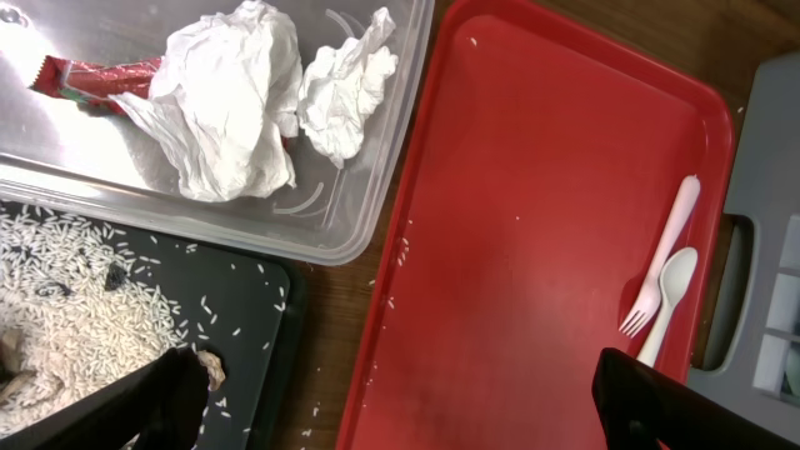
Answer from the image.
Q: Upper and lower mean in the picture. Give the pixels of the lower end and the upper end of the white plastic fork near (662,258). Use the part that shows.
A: (631,337) and (693,175)
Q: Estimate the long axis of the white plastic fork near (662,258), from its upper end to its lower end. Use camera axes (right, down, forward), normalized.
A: x=-0.43, y=0.89, z=-0.13
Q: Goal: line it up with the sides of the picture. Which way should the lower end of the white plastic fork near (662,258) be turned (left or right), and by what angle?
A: Turn it 21° right.
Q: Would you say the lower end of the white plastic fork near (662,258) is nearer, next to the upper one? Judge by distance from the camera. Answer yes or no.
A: Yes.
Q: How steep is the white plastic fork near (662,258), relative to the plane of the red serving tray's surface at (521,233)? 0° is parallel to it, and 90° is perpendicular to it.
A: 1°.
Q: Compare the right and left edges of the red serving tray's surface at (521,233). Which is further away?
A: Right.
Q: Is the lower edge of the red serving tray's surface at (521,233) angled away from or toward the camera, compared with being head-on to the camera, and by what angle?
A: 2° away.
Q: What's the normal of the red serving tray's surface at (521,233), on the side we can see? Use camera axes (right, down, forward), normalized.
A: x=0.27, y=0.01, z=-0.96
